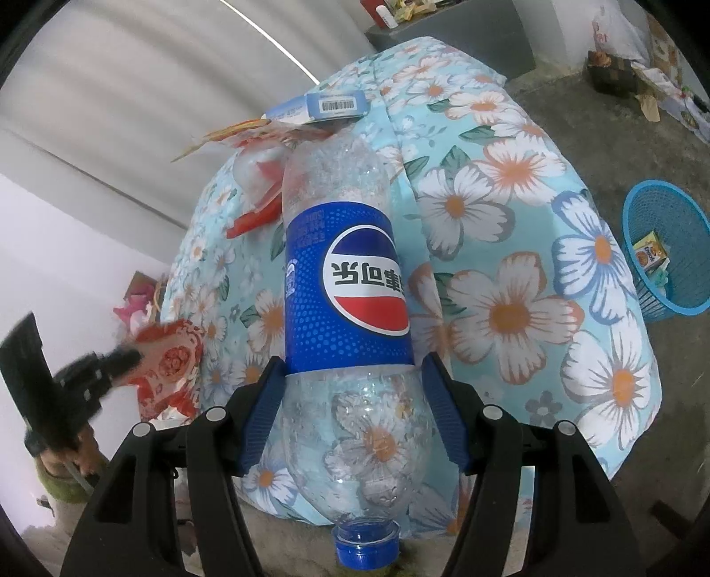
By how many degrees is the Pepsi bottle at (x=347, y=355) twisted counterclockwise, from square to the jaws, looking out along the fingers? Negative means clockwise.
7
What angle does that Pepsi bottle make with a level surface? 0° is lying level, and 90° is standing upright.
3°.
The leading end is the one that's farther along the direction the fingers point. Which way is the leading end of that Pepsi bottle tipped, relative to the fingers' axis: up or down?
Up.
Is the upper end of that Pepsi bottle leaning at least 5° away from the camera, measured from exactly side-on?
Yes.
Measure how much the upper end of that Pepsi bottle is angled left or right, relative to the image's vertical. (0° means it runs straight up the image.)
Left by 6°.
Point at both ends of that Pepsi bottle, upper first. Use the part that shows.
(x=328, y=134) and (x=371, y=569)
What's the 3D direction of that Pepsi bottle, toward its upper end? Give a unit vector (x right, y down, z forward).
x=-0.10, y=-0.90, z=0.42
